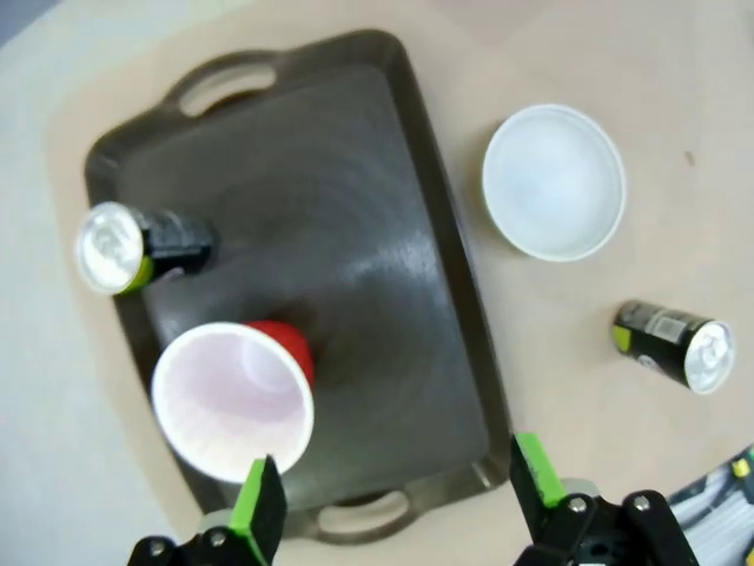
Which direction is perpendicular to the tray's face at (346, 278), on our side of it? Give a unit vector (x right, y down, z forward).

(0.00, 0.10, -0.99)

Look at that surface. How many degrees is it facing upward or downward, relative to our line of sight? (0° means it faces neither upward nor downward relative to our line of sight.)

Downward by 5°

